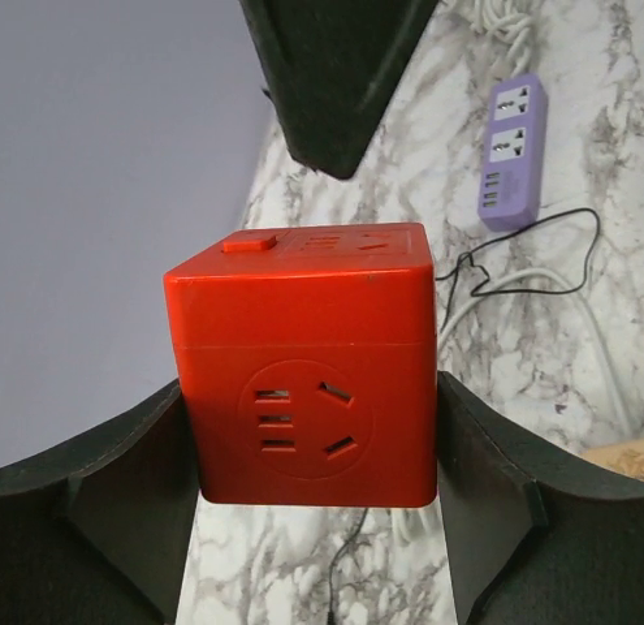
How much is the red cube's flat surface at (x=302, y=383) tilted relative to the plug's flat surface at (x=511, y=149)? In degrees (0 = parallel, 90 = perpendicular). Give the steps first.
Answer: Normal (right, down, forward): (-0.13, 0.34, -0.93)
Other normal: (-0.61, -0.33, -0.72)
Result: 50°
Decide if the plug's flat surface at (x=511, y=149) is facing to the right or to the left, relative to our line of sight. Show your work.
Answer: Normal (right, down, forward): (-0.61, -0.33, -0.72)
Result: left
